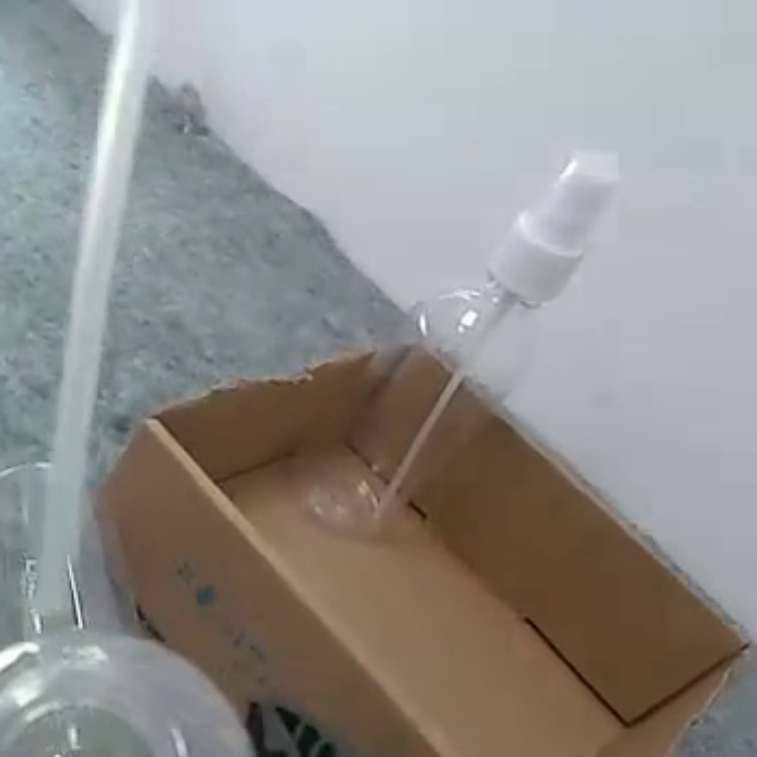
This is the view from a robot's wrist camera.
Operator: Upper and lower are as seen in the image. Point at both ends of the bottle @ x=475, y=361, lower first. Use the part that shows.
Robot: x=365, y=547 and x=600, y=148
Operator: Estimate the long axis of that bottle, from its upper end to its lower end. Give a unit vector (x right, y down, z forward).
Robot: x=-0.33, y=0.71, z=0.62
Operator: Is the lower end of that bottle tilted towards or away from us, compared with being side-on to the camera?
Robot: Away
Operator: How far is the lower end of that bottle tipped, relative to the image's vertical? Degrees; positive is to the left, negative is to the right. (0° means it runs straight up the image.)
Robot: 30
